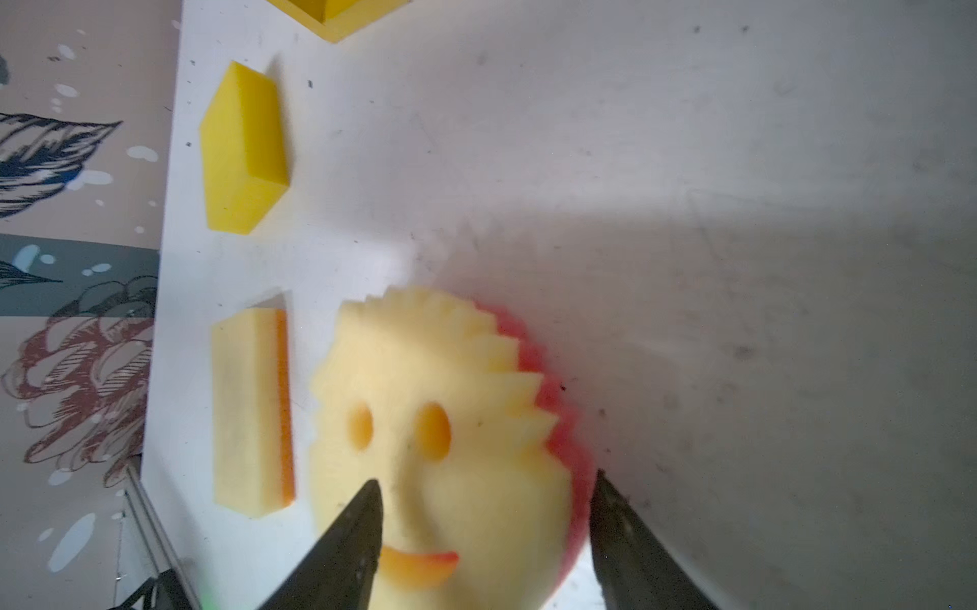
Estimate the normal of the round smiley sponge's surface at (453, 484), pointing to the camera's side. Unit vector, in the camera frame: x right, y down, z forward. x=-0.48, y=-0.13, z=-0.87
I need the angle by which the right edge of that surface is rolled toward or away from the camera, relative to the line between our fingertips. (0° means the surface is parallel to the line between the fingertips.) toward by 29 degrees
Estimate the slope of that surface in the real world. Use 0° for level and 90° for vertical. 9 degrees
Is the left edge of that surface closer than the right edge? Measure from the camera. no
